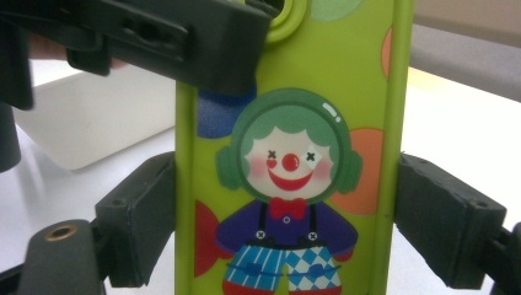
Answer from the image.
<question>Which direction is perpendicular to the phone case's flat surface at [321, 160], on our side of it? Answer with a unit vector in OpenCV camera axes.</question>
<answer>[-0.02, 0.09, -1.00]</answer>
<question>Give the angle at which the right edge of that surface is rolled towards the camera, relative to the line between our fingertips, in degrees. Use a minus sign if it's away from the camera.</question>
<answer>2</answer>
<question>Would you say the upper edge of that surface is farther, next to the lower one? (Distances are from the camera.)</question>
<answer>no</answer>
